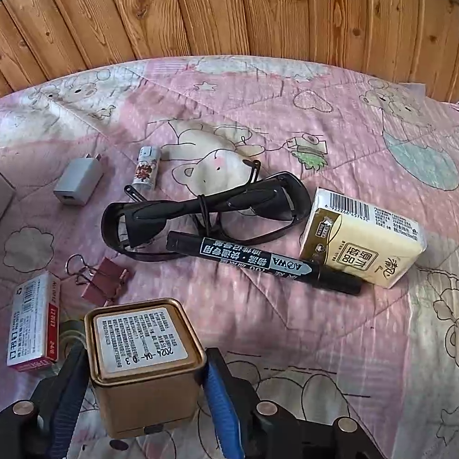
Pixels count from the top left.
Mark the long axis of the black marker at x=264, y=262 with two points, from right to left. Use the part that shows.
x=360, y=288 and x=166, y=239

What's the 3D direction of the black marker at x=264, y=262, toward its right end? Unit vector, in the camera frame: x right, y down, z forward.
[0.98, 0.21, -0.05]

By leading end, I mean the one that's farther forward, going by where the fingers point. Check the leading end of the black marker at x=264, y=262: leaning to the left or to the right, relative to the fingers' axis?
left

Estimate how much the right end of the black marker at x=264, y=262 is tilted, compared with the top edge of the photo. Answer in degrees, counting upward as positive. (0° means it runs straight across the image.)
-14

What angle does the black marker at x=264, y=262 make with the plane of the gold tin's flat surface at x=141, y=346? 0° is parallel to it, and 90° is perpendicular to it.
3°

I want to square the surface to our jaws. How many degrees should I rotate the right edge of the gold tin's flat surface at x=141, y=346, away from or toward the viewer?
turn it 2° away from the viewer

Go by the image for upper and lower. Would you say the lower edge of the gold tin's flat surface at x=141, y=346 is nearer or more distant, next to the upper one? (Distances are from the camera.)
nearer

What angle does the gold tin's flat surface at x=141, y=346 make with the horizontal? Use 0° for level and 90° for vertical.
33°

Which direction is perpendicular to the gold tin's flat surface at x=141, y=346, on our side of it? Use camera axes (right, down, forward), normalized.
[0.12, -0.91, -0.40]

